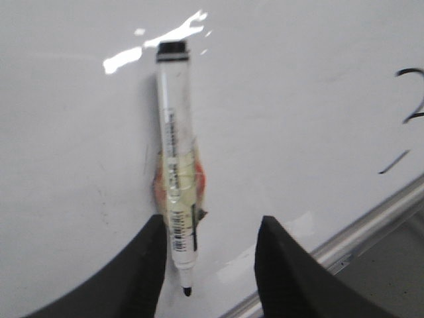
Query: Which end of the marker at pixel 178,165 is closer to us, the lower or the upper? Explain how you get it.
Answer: Ends: upper 171,41; lower 186,296
Axis, lower to upper (right, down, forward): [-0.02, -0.93, -0.36]
Result: The upper end.
